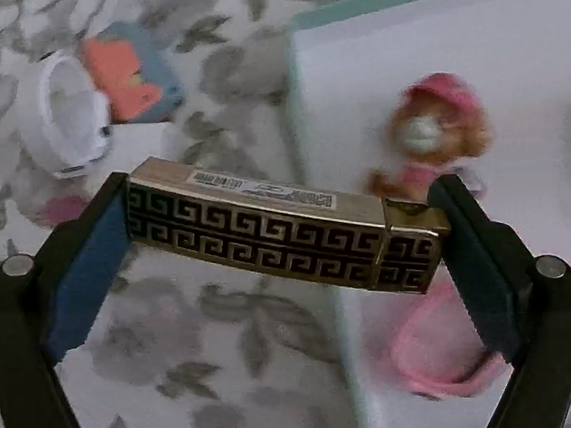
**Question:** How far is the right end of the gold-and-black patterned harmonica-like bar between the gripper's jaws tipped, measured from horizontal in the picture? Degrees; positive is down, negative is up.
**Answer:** 11

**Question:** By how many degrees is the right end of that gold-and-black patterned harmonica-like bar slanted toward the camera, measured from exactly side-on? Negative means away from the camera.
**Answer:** 4

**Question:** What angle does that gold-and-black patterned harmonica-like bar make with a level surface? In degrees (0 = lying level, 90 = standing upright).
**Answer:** 9 deg

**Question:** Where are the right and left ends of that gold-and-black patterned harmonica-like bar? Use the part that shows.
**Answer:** [445, 254] and [125, 193]

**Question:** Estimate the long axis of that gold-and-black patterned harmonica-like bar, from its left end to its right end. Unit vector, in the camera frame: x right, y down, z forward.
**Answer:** [0.98, 0.19, -0.07]

